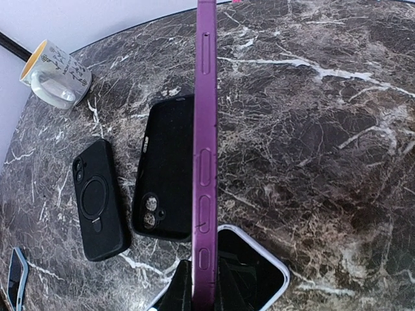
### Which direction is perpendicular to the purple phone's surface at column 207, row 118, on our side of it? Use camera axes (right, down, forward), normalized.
(-0.01, -0.16, -0.99)

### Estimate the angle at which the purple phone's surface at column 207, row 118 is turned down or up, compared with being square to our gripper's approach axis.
35 degrees up

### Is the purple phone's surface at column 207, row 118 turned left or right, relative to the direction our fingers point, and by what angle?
2 degrees left

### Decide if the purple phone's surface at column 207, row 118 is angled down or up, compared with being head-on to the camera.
up

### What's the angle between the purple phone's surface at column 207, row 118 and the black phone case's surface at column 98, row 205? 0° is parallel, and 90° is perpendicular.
24 degrees

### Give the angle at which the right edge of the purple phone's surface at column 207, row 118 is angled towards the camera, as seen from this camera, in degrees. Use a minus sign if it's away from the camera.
1

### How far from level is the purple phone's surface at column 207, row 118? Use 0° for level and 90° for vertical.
25 degrees

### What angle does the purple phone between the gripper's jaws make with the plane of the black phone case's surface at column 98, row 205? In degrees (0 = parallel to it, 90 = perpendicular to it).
10 degrees

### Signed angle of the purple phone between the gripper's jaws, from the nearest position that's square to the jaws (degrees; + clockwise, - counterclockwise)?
1

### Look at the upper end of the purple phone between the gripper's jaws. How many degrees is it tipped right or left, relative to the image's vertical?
0 degrees

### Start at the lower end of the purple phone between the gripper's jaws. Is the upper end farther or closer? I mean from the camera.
farther

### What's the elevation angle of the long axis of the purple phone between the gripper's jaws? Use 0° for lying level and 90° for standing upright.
11 degrees

